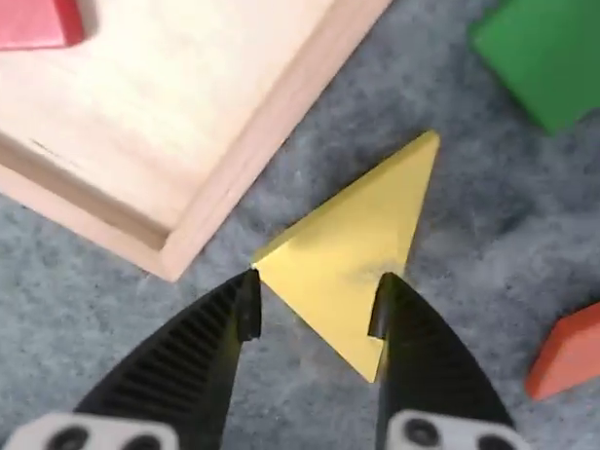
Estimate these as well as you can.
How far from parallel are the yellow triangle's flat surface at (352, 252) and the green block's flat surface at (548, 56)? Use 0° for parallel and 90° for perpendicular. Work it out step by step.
Normal (right, down, forward): x=-0.01, y=0.54, z=-0.84
Other normal: x=-0.08, y=0.54, z=-0.84
Result: 4°
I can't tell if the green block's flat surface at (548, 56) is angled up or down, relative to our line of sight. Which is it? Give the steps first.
Normal (right, down, forward): x=-0.08, y=0.54, z=-0.84
Result: down
